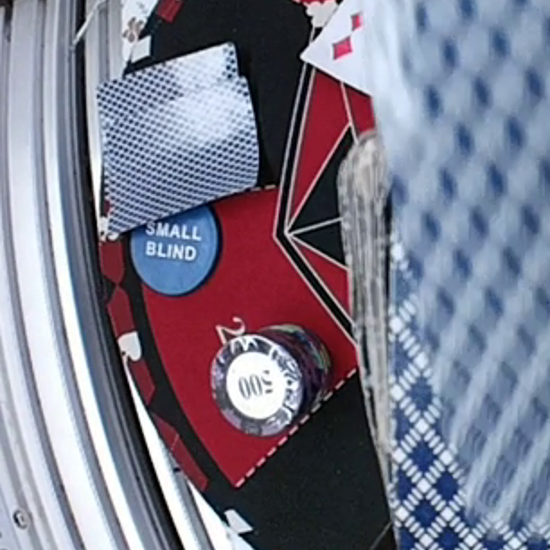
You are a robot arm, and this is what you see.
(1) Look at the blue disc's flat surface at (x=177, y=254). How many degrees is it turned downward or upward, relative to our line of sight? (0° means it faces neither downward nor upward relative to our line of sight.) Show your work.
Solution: Normal (right, down, forward): (-0.31, -0.07, -0.95)
Result: 7 deg upward
